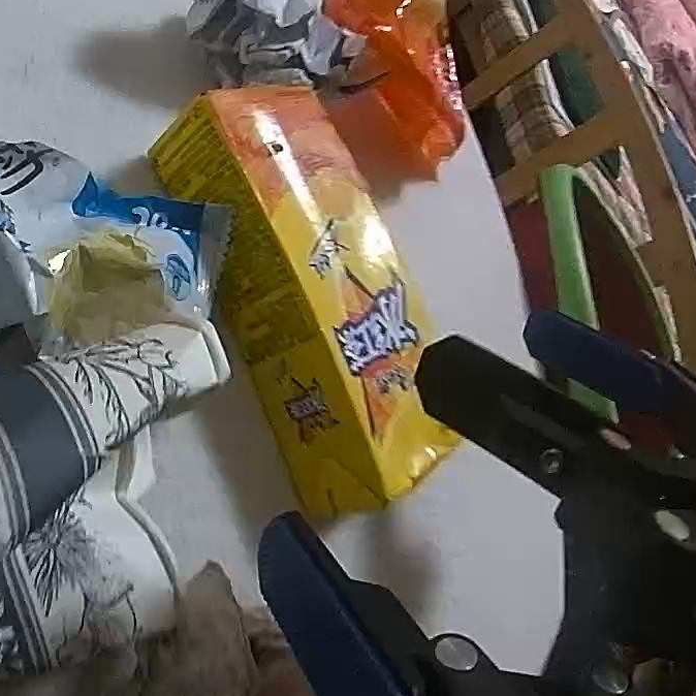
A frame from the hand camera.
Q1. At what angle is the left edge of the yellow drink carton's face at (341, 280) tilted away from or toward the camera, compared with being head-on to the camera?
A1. 49 deg toward.

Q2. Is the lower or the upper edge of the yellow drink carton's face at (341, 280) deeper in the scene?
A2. Upper.

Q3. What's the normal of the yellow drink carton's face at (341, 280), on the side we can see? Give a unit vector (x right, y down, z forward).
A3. [0.72, -0.26, -0.64]

